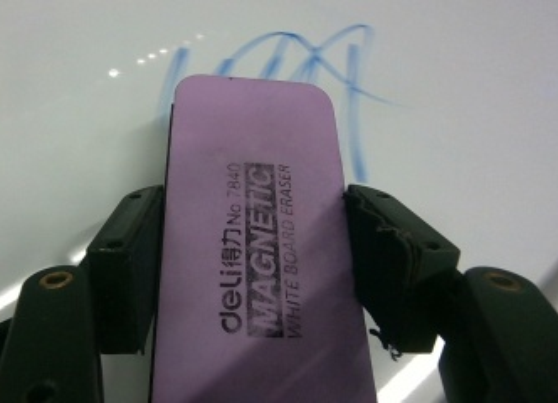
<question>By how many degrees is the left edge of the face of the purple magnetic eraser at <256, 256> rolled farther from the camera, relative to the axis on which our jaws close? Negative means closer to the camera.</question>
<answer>-6</answer>
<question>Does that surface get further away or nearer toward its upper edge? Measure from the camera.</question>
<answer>further away</answer>
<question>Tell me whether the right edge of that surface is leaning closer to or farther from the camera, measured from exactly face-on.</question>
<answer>farther</answer>
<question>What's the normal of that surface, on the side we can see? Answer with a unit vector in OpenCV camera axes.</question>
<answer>(0.24, -0.41, -0.88)</answer>
